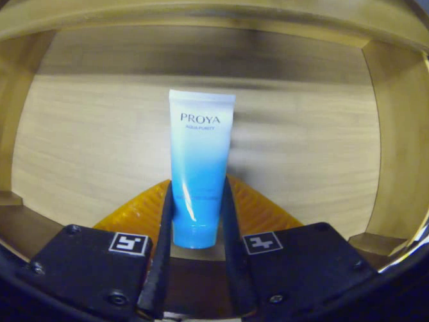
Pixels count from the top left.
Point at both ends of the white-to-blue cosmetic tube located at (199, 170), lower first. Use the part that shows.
(196, 248) and (202, 90)
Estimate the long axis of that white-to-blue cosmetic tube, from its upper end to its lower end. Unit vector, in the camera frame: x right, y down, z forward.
x=-0.03, y=0.98, z=0.20
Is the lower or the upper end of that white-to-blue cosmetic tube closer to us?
the upper end
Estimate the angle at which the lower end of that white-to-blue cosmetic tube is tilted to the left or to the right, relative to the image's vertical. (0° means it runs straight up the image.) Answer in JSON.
{"direction": "left", "degrees": 2}
